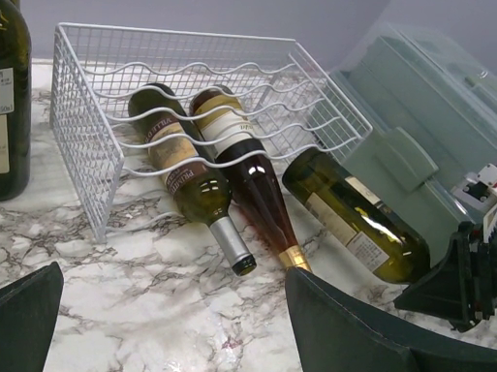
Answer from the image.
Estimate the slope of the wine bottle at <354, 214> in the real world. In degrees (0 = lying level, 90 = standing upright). 5°
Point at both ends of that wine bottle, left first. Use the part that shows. <295, 158> and <420, 277>
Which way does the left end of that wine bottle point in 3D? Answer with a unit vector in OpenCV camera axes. (-0.65, -0.68, 0.35)
